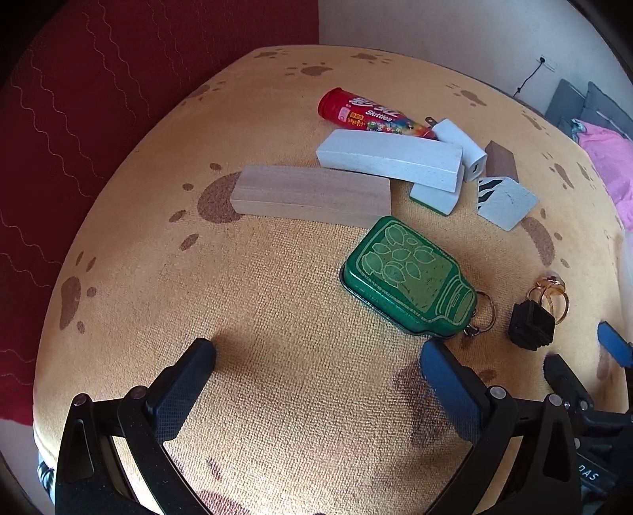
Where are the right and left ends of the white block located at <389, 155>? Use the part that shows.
<459, 171> and <316, 146>
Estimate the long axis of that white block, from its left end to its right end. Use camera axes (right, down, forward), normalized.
(0.80, 0.32, -0.51)
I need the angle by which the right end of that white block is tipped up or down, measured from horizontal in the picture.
Down by 10 degrees.
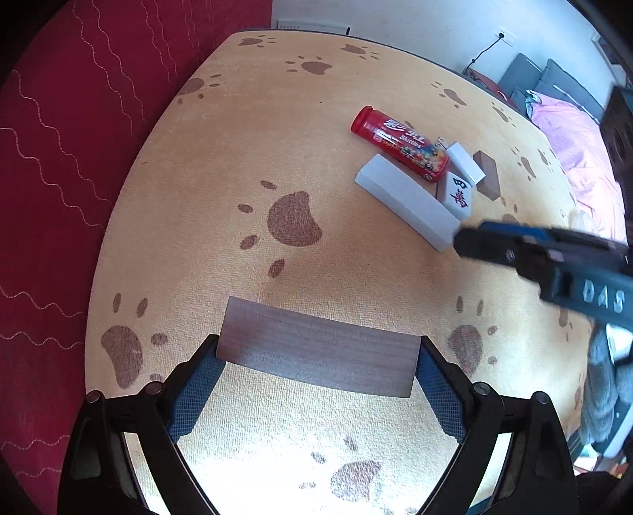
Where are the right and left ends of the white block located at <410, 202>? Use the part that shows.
<455, 241> and <363, 166>
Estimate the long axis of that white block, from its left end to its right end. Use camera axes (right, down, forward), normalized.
(0.78, 0.62, -0.11)
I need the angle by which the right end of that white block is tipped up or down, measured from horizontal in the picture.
Down by 39 degrees.
